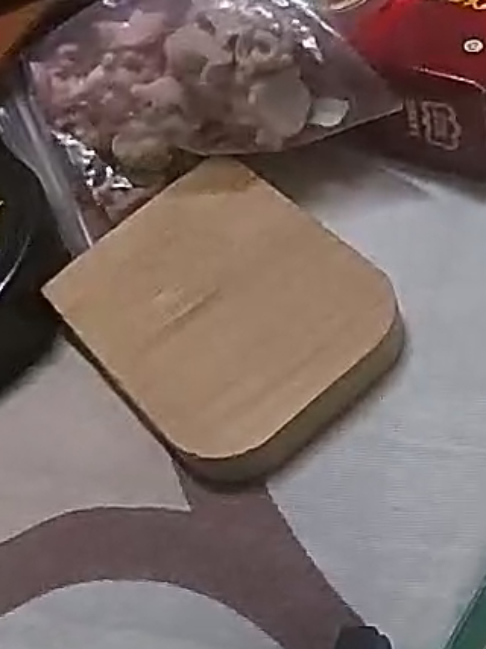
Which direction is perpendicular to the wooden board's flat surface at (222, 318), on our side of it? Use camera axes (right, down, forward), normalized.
[-0.28, -0.54, -0.79]
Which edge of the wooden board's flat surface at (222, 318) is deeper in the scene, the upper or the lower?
the upper edge
